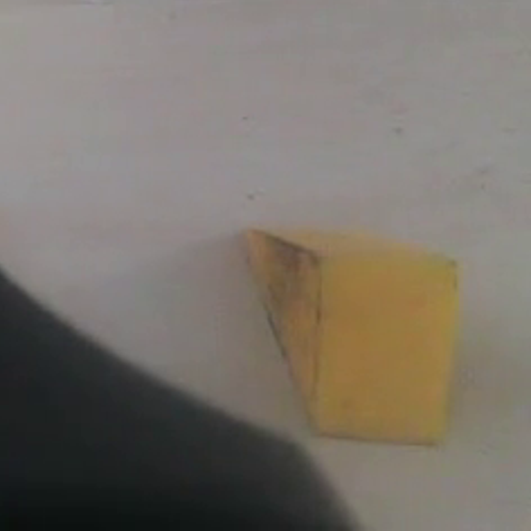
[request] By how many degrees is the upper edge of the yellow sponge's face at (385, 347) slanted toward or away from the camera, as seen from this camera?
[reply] 28 degrees toward the camera.
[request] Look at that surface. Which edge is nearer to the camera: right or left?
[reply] The left edge.
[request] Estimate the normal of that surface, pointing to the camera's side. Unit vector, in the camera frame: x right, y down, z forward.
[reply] x=0.17, y=0.40, z=-0.90
